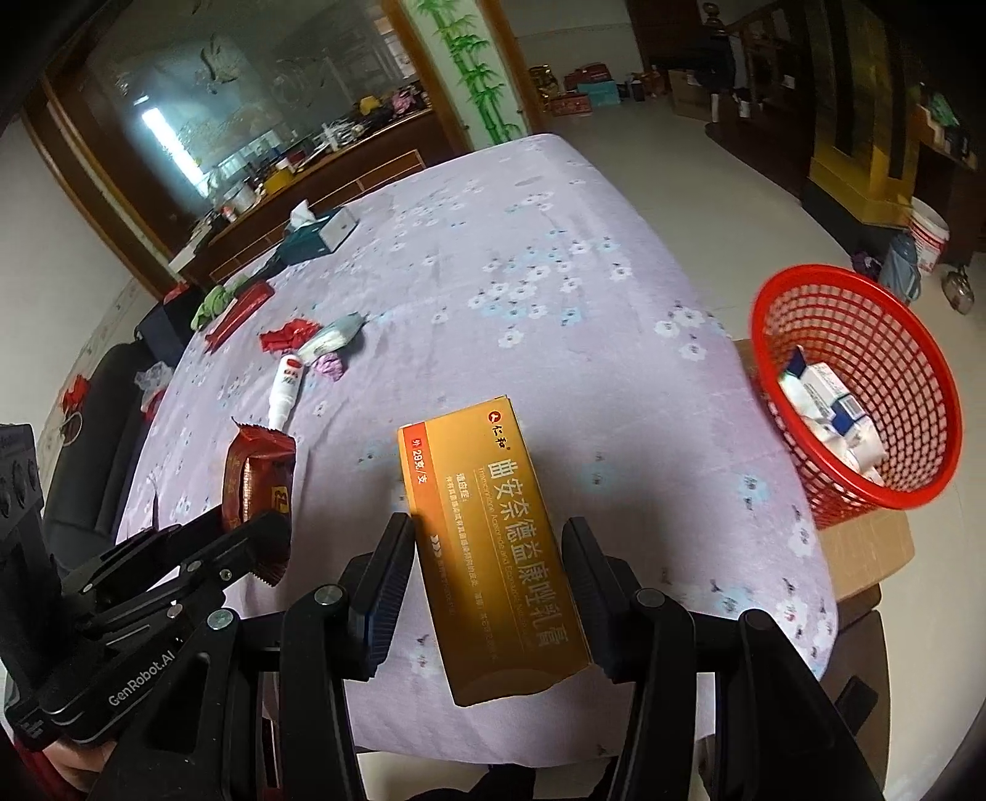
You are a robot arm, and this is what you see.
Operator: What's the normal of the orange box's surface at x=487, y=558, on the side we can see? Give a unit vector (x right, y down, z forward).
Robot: [-0.08, -0.55, -0.83]
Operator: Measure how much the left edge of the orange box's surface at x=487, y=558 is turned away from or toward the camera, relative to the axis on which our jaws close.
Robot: away by 6°
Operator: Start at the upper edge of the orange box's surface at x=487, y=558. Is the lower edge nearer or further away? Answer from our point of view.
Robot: nearer
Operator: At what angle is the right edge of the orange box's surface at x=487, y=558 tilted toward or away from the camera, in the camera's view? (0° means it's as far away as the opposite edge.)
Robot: toward by 6°
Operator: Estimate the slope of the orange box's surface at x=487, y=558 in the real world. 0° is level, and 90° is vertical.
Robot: 15°
